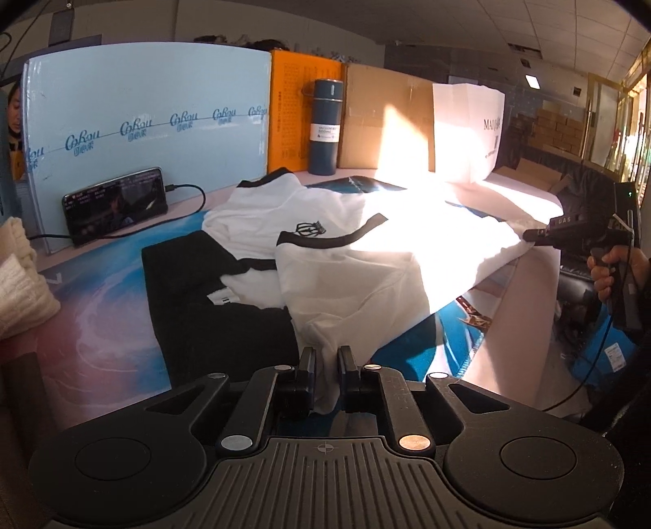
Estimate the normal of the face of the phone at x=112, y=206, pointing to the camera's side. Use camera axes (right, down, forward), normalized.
x=0.79, y=0.18, z=-0.59
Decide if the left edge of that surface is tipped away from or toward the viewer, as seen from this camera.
toward
